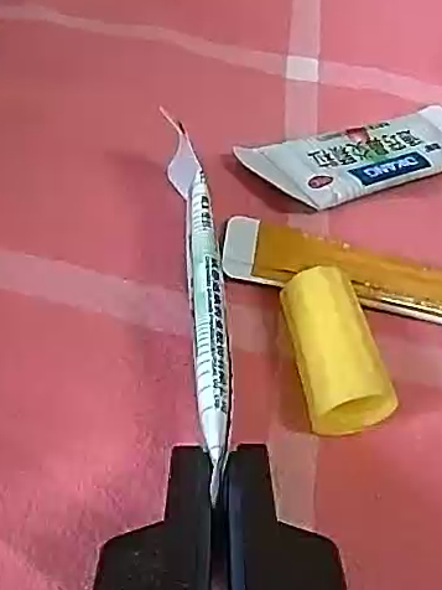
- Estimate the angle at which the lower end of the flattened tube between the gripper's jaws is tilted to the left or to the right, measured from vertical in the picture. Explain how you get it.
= Ends: lower (224, 475); upper (186, 122)
Result: 6 degrees right
